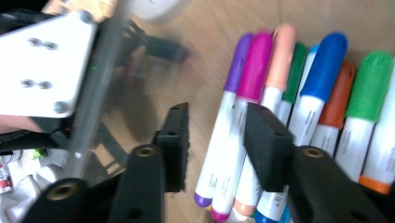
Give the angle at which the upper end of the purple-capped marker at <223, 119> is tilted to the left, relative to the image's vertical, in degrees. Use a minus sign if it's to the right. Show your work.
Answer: Ends: upper <246, 32>; lower <200, 206>
Result: -15
